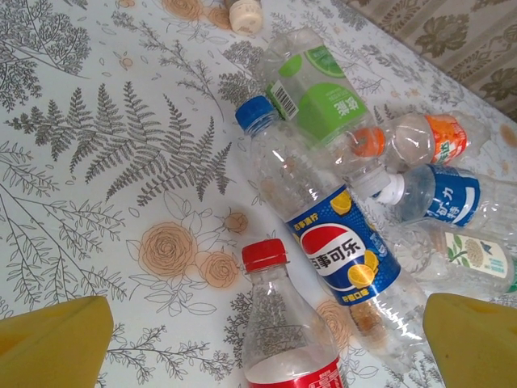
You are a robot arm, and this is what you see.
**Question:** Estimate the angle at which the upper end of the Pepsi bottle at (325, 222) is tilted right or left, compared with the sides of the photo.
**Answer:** 35 degrees left

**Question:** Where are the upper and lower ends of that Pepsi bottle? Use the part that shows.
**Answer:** (242, 104) and (422, 362)

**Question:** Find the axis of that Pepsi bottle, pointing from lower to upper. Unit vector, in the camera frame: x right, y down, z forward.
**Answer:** x=-0.56, y=-0.82, z=0.11

